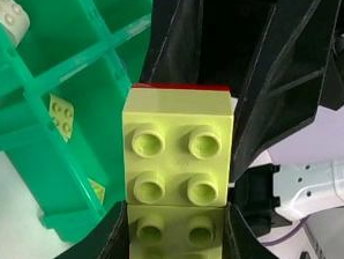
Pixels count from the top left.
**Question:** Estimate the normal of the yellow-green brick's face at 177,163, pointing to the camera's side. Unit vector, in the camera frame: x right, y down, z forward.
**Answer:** (-0.03, 0.44, -0.90)

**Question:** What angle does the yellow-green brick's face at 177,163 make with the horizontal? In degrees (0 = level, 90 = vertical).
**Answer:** 68 deg

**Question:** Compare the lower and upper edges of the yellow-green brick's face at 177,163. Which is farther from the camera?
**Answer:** lower

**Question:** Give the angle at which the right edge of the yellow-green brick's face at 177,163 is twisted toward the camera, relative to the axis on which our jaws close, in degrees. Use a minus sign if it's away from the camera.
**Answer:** -2

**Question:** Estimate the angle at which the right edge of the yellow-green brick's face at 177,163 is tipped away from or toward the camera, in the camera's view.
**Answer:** 1 deg toward

